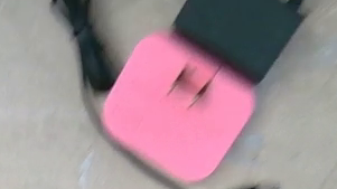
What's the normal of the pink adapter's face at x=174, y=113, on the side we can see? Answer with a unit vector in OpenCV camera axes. x=-0.04, y=-0.01, z=-1.00
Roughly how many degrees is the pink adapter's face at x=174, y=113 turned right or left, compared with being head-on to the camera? left by 2°
